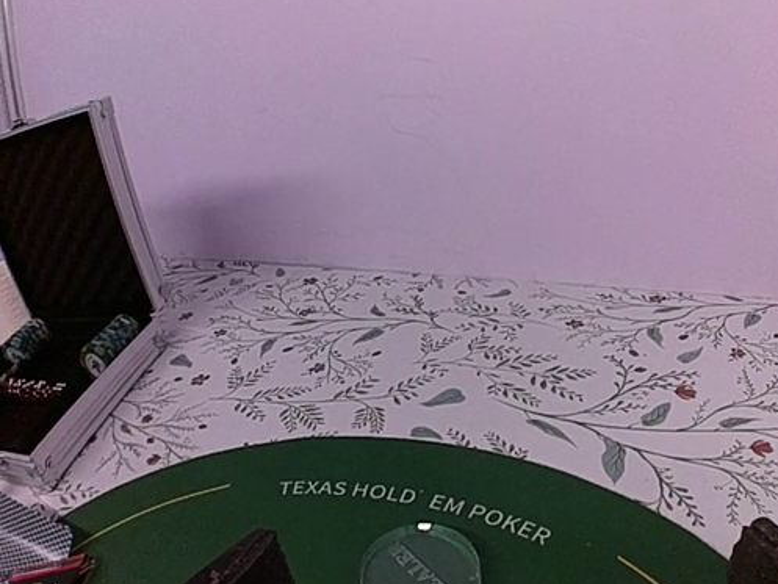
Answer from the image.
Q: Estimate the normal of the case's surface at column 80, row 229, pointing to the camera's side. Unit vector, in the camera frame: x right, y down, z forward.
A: [-0.19, 0.55, -0.81]
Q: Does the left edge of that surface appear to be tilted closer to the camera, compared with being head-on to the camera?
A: no
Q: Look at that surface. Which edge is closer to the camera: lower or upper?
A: upper
